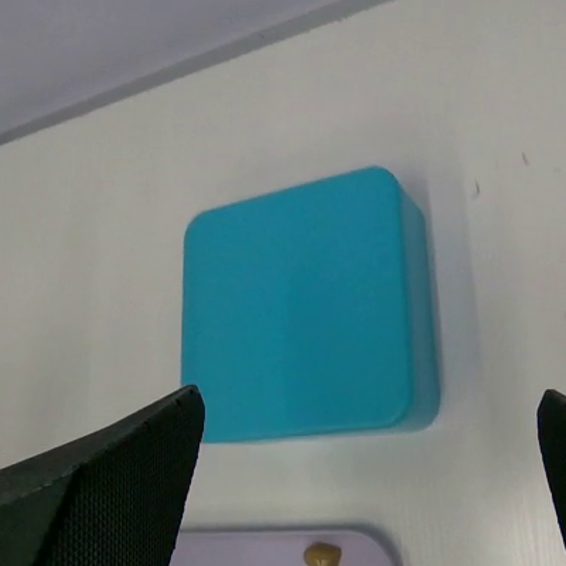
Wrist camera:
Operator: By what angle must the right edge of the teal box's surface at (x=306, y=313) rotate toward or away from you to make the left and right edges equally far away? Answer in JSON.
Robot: {"turn": "away", "degrees": 30}
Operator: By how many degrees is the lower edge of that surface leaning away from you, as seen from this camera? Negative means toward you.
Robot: -16
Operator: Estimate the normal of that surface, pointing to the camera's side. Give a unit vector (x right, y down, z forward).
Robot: (-0.51, -0.28, -0.81)
